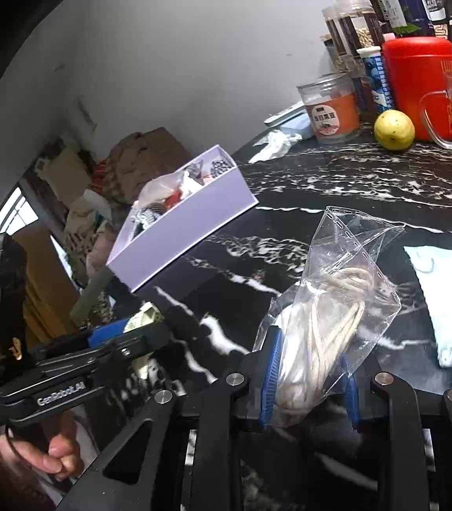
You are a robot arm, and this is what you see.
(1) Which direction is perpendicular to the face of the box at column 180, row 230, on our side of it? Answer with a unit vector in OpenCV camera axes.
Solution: (0.17, 0.51, -0.84)
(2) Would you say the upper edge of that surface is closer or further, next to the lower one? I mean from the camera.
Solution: Closer
